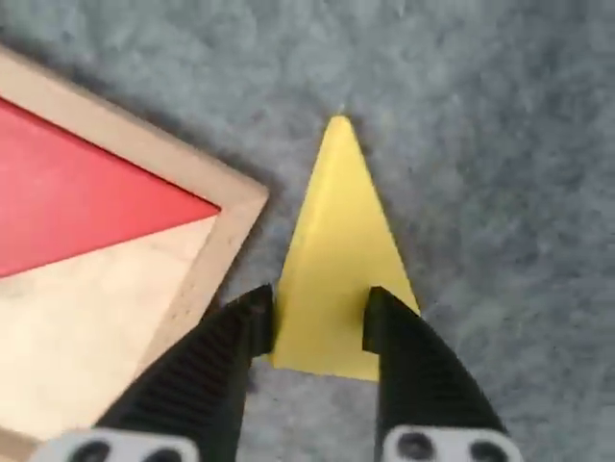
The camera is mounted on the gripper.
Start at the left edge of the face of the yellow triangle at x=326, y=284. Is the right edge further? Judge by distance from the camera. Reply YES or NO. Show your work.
Normal (right, down, forward): x=0.19, y=0.25, z=-0.95
Result: YES
